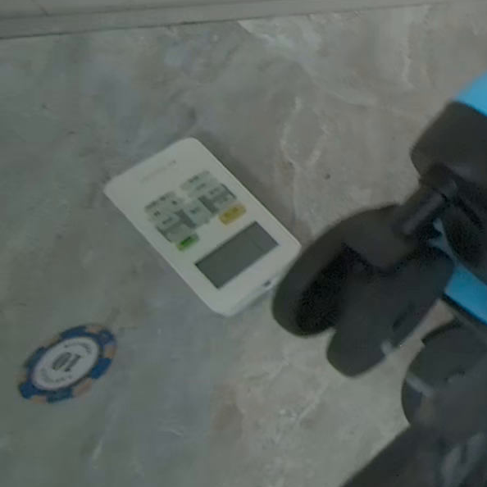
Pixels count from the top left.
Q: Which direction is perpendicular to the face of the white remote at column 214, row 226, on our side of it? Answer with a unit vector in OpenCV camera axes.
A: [-0.37, -0.40, -0.84]
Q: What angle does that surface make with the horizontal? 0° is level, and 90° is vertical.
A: 1°
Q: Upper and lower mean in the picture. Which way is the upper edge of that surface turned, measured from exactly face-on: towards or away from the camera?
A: away
